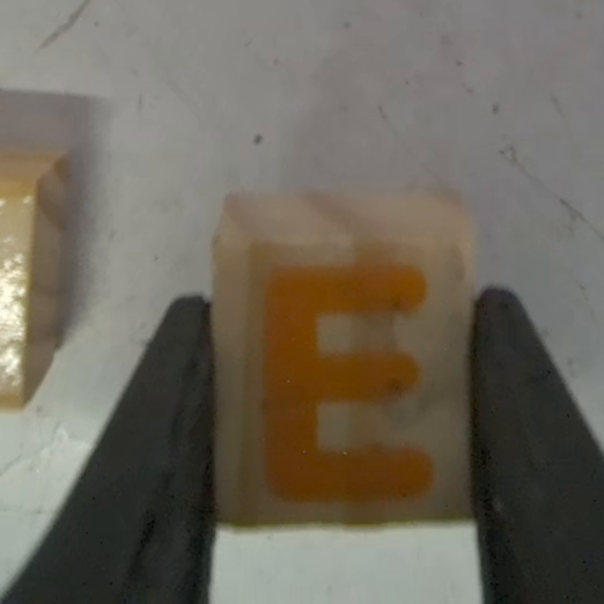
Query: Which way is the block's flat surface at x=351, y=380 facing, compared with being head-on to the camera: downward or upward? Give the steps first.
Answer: Normal (right, down, forward): (0.01, 0.39, -0.92)
Result: Downward
